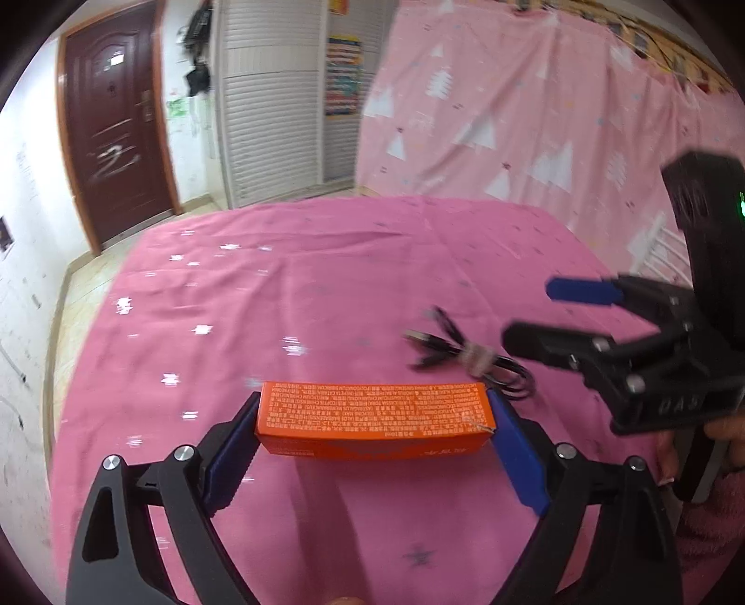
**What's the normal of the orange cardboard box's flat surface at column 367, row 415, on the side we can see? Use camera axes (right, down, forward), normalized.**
x=0.06, y=-0.75, z=-0.66

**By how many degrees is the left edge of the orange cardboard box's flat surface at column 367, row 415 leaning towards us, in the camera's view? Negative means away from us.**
3

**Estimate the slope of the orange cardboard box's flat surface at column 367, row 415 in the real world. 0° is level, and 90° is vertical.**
1°

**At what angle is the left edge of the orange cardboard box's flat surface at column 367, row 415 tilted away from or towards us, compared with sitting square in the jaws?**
3° towards us

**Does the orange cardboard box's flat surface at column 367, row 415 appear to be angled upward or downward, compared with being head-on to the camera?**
upward

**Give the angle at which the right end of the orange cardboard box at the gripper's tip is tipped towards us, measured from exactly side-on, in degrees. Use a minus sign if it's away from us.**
-6

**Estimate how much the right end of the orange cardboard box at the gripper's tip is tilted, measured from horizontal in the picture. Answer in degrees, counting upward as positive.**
1

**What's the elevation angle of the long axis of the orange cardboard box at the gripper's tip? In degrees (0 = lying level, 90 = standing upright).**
1°

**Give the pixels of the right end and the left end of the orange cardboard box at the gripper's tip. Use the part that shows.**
column 495, row 414 and column 256, row 419

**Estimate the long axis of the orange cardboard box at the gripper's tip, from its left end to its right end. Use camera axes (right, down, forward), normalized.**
x=1.00, y=0.01, z=0.07

